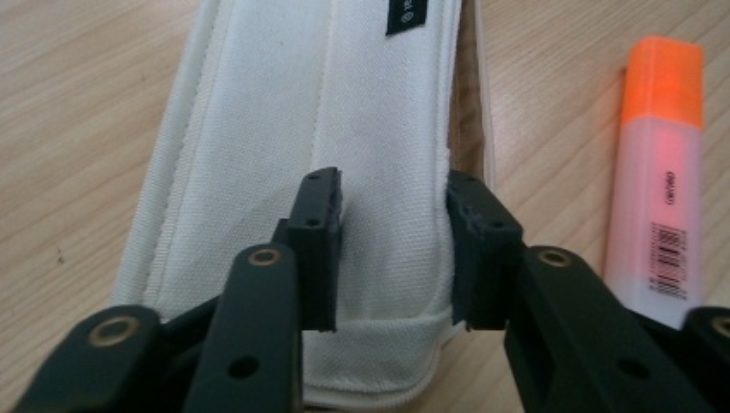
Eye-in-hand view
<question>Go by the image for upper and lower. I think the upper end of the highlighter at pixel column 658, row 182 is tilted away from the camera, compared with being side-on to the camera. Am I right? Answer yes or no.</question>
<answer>yes</answer>
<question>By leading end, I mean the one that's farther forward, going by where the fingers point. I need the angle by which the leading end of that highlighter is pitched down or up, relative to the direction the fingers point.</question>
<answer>52° up</answer>
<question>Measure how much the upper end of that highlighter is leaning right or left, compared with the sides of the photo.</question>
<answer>4° right</answer>
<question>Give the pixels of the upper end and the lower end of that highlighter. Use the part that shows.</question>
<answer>column 668, row 33 and column 649, row 322</answer>
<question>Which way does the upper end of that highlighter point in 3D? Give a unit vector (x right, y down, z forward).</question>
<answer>(0.32, -0.89, 0.33)</answer>
